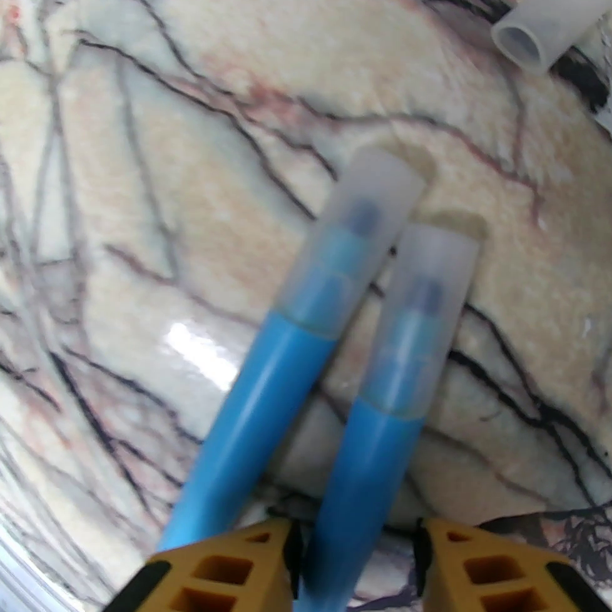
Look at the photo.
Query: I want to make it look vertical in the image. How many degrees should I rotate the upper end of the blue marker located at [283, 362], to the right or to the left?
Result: Turn it 29 deg to the left.
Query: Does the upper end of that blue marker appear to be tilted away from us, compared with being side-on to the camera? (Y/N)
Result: N
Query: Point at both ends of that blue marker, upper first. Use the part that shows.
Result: [400, 159] and [178, 562]
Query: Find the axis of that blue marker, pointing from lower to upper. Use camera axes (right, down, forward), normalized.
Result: (0.49, -0.87, -0.11)
